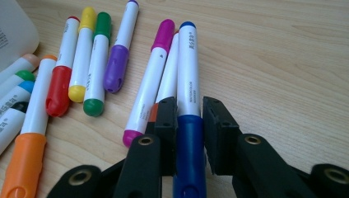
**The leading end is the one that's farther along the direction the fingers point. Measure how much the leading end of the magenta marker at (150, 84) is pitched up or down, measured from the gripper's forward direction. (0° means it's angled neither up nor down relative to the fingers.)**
43 deg up.

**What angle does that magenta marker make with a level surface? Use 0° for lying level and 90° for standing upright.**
2 deg.

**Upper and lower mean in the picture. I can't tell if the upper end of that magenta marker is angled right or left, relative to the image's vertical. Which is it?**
Right.

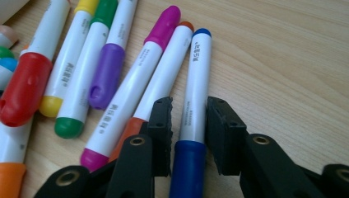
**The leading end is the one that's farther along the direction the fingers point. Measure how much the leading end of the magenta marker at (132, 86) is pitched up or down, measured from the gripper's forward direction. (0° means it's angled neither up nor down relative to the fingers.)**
47 deg up.

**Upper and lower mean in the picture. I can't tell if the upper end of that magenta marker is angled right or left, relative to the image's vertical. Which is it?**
Right.

